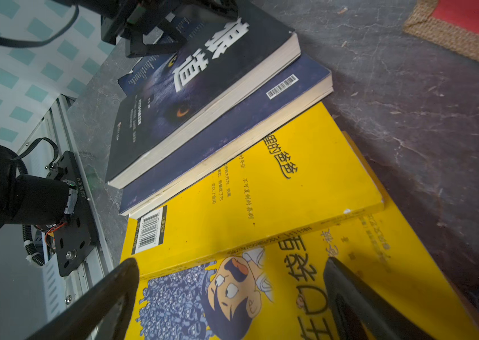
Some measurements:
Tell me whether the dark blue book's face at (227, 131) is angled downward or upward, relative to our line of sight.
upward
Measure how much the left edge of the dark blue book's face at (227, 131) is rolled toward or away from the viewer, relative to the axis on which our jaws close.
29° away from the viewer
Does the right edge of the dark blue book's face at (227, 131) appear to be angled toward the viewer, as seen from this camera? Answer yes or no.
yes
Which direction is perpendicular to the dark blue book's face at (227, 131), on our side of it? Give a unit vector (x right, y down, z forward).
(-0.45, -0.42, -0.79)
